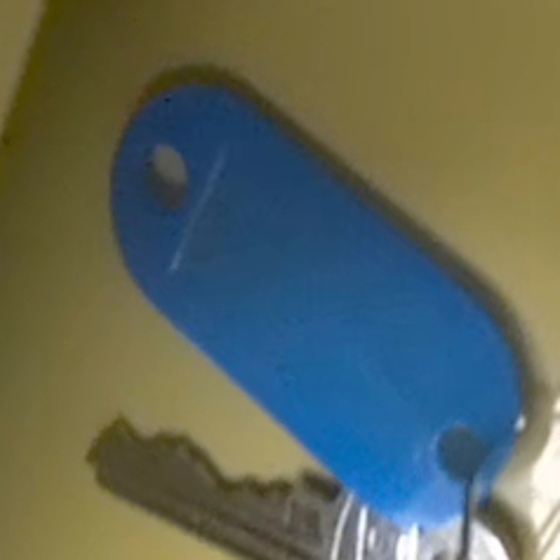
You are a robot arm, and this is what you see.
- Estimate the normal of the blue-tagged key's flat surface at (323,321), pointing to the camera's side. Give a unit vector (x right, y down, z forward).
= (-0.59, 0.19, -0.78)
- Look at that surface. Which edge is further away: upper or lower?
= the lower edge
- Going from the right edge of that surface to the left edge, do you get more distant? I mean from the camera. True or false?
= true
